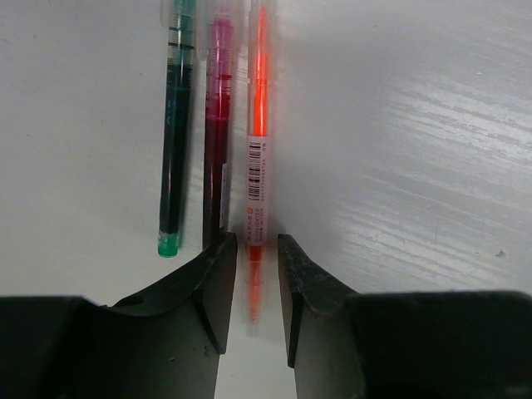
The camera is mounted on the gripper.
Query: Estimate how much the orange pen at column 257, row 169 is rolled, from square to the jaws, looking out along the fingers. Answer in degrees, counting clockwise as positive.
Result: 3
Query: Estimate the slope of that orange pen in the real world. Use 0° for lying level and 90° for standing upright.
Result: 1°
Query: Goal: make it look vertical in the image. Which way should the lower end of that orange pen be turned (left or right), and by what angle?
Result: turn it 1° right
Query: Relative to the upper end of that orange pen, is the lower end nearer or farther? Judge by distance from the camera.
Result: farther
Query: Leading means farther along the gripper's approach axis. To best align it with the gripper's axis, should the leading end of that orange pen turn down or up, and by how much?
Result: turn it 59° down
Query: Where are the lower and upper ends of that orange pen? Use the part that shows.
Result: column 253, row 324 and column 262, row 0
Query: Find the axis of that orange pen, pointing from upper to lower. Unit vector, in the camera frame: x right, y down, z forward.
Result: [-0.03, 0.94, 0.34]
